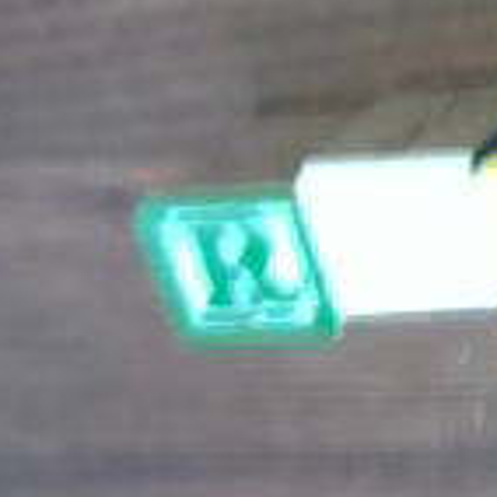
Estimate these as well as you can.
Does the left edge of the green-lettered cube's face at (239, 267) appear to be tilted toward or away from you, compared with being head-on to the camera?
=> Away.
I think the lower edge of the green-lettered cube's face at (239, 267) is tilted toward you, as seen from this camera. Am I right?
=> No.
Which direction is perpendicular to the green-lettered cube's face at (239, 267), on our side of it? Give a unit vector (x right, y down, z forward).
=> x=-0.53, y=0.54, z=-0.66
